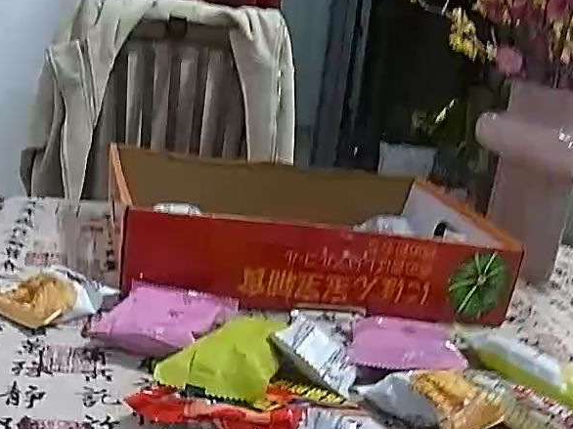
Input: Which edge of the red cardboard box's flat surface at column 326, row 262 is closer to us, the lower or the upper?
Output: upper
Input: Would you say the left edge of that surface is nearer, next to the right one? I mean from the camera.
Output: yes
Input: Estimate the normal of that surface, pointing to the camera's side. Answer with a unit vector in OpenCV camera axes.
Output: x=0.25, y=0.33, z=-0.91
